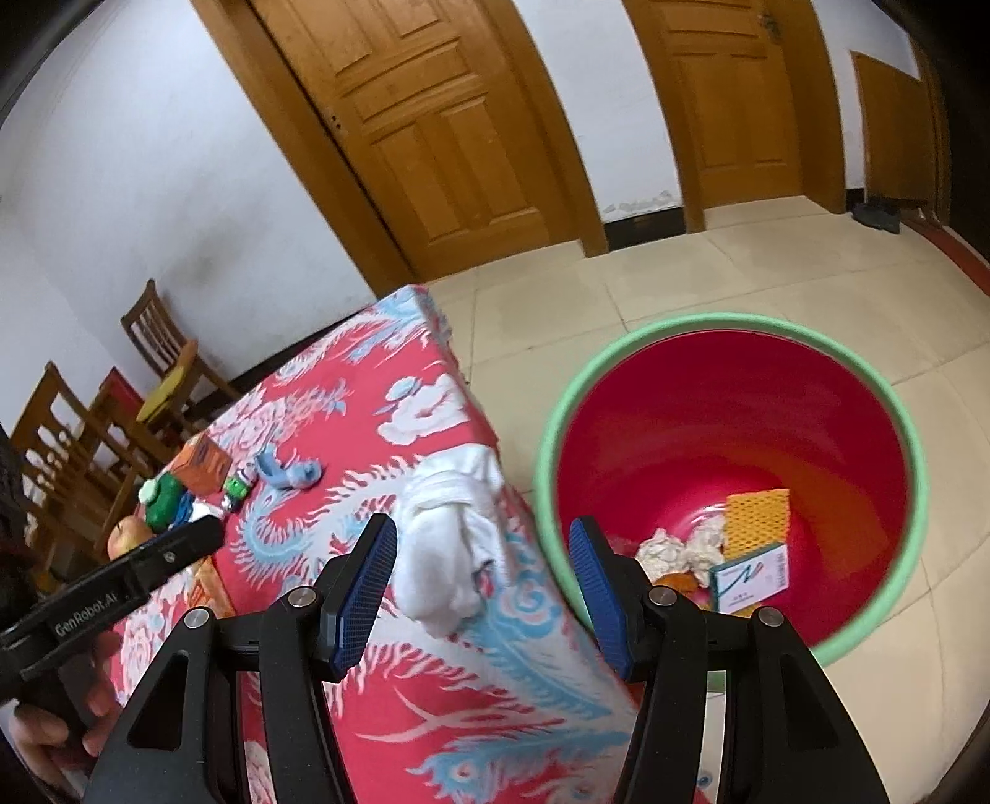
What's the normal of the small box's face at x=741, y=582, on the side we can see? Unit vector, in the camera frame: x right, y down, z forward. x=-0.09, y=-0.24, z=-0.97
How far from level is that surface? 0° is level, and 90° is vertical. 35°
